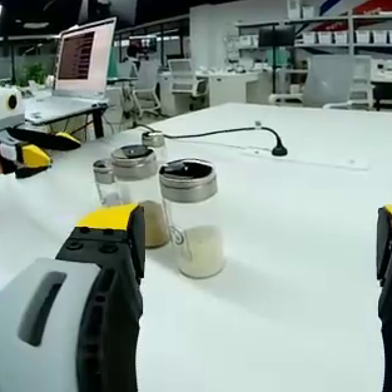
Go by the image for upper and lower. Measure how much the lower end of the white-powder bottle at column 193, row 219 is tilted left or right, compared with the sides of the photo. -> 9° right
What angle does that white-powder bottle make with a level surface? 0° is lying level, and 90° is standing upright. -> 89°
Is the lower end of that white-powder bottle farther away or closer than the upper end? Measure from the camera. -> farther away
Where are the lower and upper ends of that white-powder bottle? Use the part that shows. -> column 204, row 277 and column 185, row 159
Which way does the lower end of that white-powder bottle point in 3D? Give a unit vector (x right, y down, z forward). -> x=0.10, y=0.88, z=0.46
